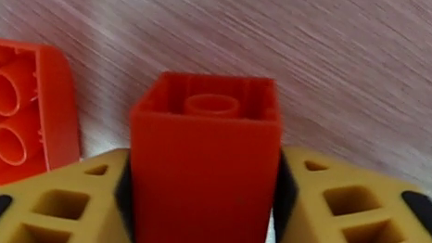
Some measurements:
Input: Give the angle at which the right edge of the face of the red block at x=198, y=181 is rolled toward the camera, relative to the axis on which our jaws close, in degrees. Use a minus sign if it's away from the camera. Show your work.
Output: Normal (right, down, forward): [-0.02, 0.38, -0.93]
Line between the fingertips: [1.00, -0.01, 0.03]
Result: 3
